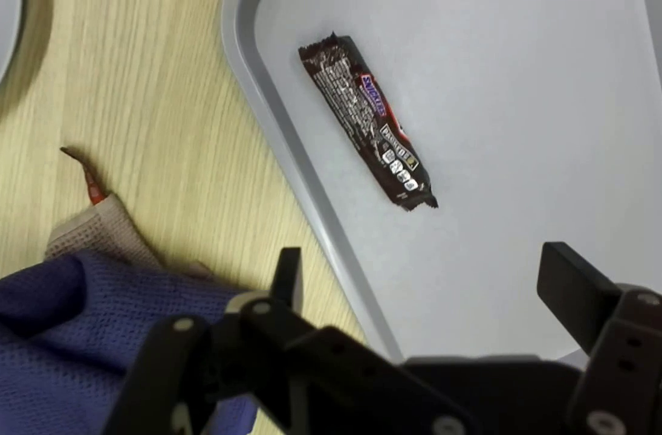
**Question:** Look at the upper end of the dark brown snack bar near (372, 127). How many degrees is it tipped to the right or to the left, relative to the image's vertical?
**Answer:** to the left by 30 degrees

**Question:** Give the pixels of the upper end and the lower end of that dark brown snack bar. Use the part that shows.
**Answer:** (318, 35) and (423, 214)

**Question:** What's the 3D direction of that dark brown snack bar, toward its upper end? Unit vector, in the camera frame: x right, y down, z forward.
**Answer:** (-0.53, -0.81, -0.24)

